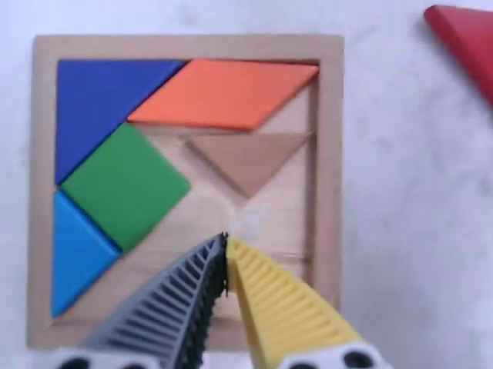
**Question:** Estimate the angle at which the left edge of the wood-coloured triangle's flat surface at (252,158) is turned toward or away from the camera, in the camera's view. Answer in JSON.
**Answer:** {"direction": "toward", "degrees": 7}

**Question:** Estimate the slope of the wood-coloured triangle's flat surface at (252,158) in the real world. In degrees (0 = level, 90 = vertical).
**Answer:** 10 degrees

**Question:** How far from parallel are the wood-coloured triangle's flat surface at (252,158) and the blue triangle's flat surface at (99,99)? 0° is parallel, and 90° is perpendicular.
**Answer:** 11 degrees

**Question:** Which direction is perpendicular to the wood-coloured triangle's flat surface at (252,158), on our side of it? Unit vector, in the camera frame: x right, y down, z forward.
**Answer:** (0.11, 0.09, -0.99)

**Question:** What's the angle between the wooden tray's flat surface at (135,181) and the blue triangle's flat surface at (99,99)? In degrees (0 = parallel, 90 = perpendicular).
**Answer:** 7 degrees

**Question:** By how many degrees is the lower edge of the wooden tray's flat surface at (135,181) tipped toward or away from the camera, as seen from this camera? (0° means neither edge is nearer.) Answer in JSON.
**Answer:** {"direction": "away", "degrees": 3}

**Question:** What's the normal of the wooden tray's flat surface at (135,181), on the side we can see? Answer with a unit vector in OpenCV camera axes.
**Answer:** (0.05, 0.06, -1.00)

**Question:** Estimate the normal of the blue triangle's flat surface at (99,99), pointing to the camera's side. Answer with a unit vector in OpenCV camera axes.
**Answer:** (-0.03, -0.04, -1.00)

